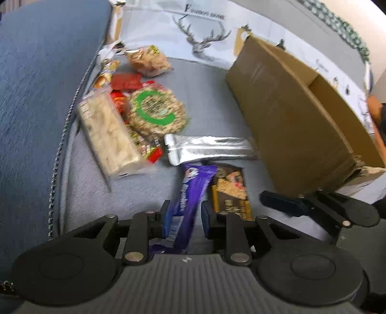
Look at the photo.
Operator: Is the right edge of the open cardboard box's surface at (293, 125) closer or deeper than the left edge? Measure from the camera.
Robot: closer
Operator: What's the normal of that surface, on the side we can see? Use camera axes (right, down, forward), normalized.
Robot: [-0.96, -0.04, -0.29]
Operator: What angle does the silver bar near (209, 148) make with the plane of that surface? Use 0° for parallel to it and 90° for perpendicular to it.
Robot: 78 degrees
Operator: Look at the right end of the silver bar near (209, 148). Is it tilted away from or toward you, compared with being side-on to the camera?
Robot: away
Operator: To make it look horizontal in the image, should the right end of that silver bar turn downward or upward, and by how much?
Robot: turn it 3 degrees down
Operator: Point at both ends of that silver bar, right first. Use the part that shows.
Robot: (254, 146) and (164, 151)
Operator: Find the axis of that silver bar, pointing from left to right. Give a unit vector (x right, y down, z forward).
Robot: [0.89, -0.06, 0.46]
